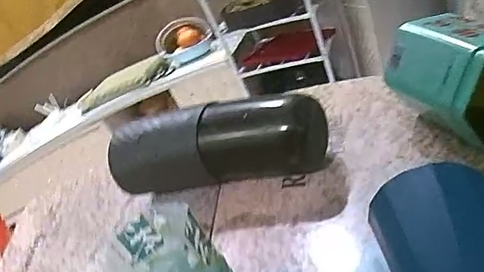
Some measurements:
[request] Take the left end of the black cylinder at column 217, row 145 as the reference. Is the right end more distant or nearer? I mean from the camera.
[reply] Nearer
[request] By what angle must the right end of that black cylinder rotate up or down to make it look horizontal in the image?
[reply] Turn it down by 10°
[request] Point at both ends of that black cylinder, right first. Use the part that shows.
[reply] column 327, row 132 and column 110, row 170
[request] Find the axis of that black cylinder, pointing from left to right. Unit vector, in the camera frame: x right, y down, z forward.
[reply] x=0.92, y=-0.13, z=-0.37
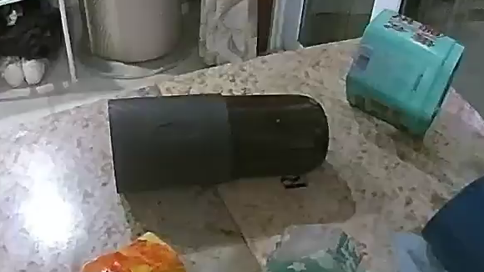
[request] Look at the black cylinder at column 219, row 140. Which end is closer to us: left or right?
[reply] The left end
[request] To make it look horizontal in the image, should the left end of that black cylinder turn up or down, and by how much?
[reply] Turn it up by 3°
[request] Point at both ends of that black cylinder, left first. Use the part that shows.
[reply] column 110, row 147 and column 328, row 136
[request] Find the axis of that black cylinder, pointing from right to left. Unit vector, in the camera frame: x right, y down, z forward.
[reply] x=-0.96, y=0.04, z=-0.28
